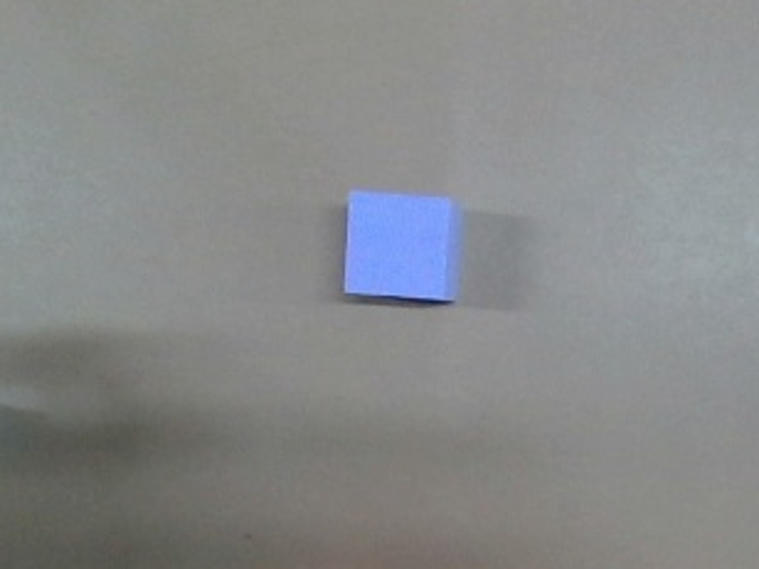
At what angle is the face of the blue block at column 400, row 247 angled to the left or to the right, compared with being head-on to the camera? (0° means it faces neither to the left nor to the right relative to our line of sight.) left by 11°
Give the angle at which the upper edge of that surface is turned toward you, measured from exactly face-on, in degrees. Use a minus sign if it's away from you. -4
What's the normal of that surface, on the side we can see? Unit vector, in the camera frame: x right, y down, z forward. (-0.21, -0.03, -0.98)
